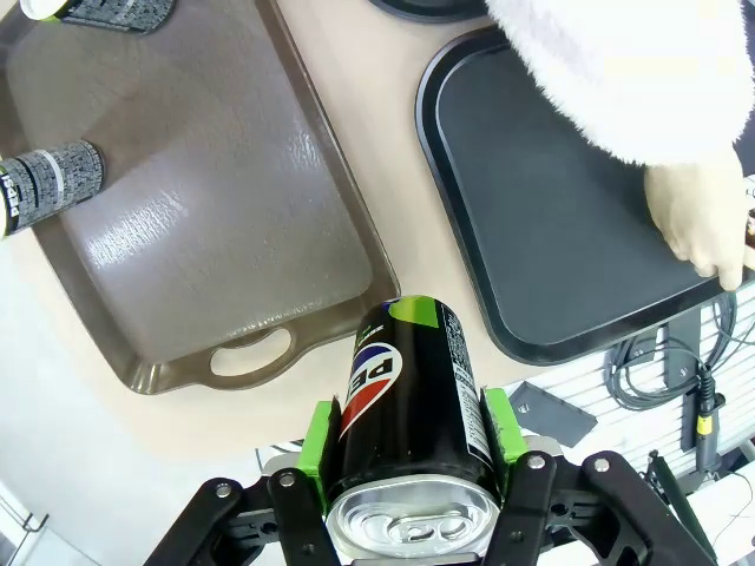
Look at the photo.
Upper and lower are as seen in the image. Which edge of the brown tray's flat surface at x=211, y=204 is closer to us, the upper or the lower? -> The upper edge
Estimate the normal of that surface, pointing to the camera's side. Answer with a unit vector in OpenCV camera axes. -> x=-0.05, y=0.41, z=-0.91
